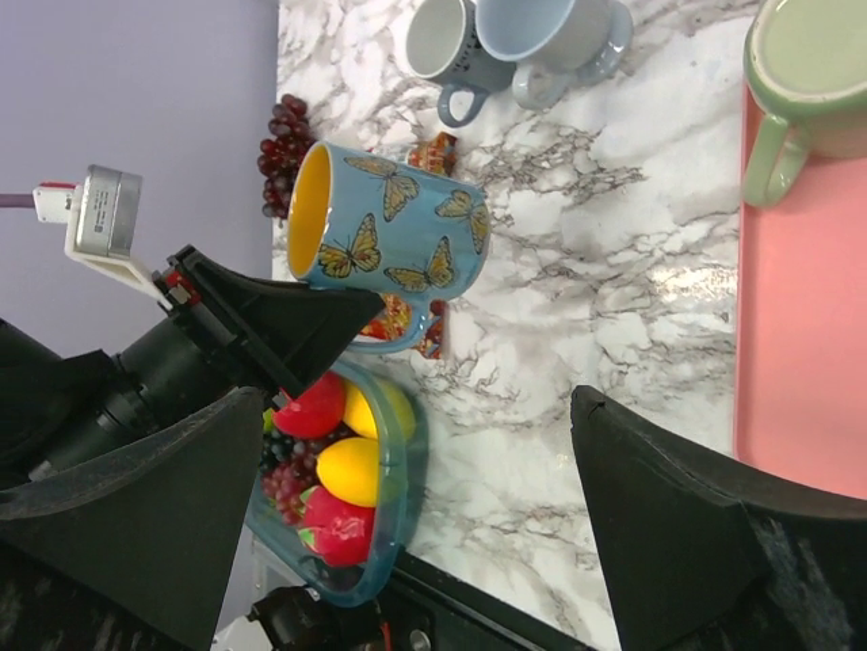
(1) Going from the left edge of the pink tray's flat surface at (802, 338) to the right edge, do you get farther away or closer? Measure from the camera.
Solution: Closer.
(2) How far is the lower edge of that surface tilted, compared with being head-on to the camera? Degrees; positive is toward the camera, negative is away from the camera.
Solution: -1
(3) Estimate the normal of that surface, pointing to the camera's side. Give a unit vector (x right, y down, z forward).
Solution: x=-0.69, y=0.01, z=-0.73
